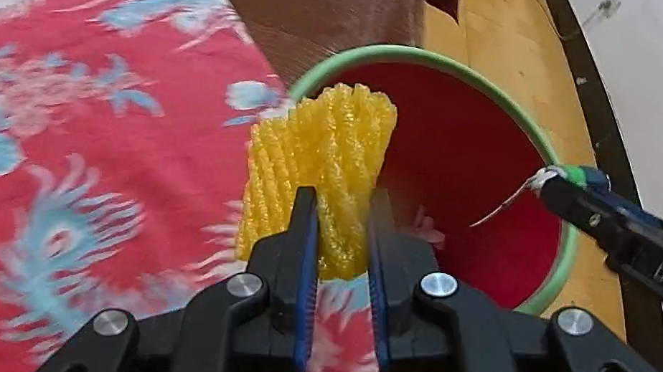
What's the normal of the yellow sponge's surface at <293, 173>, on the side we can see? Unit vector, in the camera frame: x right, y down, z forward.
[-0.59, -0.20, -0.78]
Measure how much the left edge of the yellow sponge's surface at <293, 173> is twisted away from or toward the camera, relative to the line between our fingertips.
away by 35°
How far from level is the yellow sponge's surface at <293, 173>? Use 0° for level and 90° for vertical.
56°
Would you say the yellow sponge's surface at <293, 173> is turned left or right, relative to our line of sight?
left
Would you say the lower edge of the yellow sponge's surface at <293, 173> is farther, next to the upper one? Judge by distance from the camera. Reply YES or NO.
NO
